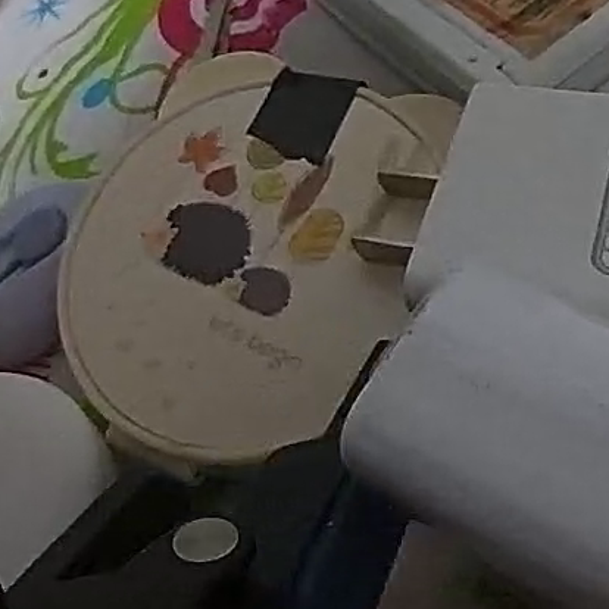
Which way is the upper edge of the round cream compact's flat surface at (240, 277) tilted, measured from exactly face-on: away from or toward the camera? Away
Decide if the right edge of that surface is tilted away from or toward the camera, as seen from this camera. Toward
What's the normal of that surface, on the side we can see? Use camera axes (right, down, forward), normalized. (-0.32, -0.45, -0.83)
